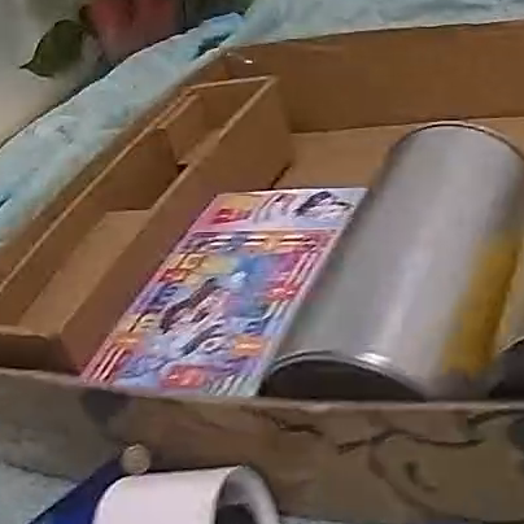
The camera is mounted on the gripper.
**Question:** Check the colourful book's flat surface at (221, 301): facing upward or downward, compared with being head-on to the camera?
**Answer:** up

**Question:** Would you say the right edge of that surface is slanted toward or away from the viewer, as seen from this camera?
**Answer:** toward

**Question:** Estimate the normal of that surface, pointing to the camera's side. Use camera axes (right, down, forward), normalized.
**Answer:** (-0.32, -0.80, -0.51)

